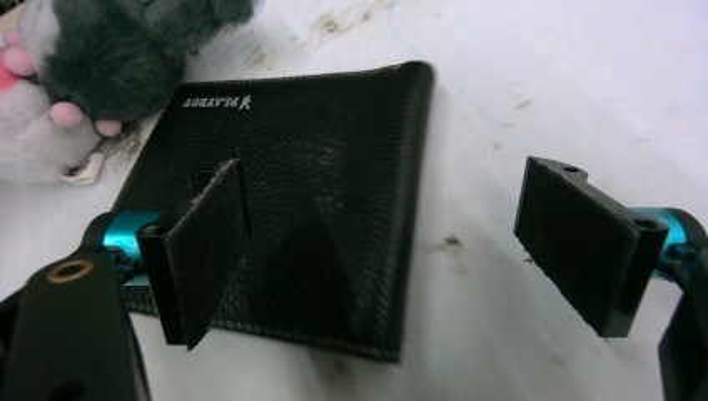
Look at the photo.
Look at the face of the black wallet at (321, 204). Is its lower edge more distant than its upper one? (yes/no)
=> No
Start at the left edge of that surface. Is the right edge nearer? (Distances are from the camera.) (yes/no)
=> Yes
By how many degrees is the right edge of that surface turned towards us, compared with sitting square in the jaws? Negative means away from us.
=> 16
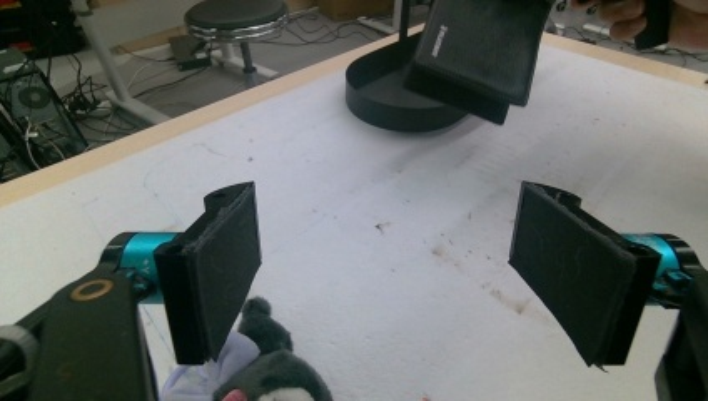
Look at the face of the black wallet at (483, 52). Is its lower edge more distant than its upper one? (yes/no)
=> No
